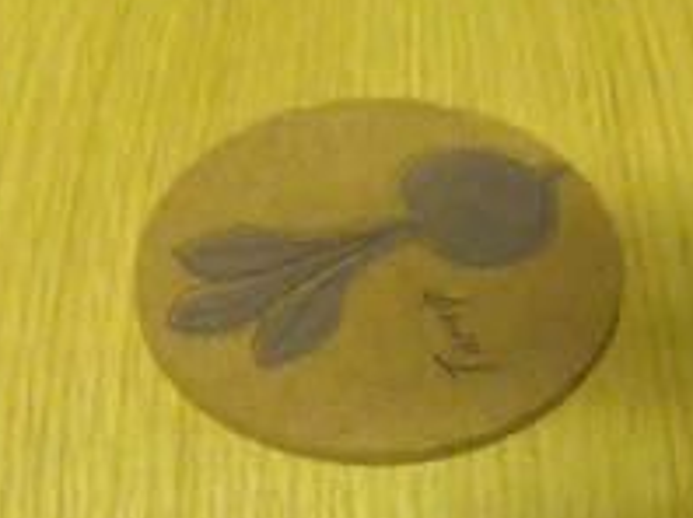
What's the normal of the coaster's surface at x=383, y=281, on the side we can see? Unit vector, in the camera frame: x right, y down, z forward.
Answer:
(-0.02, -0.60, -0.80)
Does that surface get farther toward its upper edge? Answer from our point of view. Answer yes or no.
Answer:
yes
